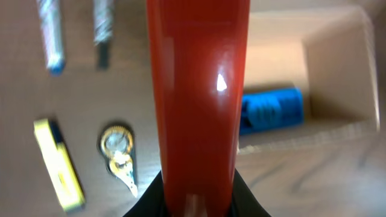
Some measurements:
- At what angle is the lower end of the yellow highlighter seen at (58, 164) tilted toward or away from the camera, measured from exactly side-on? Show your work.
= Ends: lower (75, 210); upper (42, 119)
Axis, upper to lower (right, down, forward): (0.29, 0.95, 0.07)
Result: 7 degrees away from the camera
